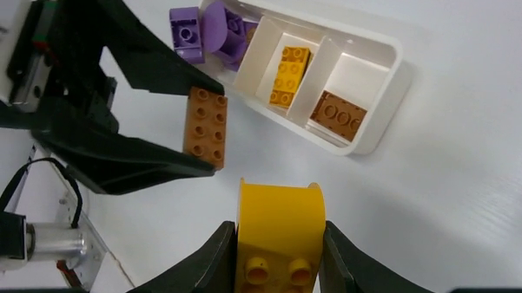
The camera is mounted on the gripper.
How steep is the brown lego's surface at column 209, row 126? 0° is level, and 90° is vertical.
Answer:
67°.
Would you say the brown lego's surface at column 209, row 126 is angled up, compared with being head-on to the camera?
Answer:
Yep.
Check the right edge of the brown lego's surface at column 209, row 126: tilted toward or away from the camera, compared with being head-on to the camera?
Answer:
Away.
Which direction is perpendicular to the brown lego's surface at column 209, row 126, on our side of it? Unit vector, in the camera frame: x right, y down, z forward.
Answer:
[0.47, -0.33, -0.82]
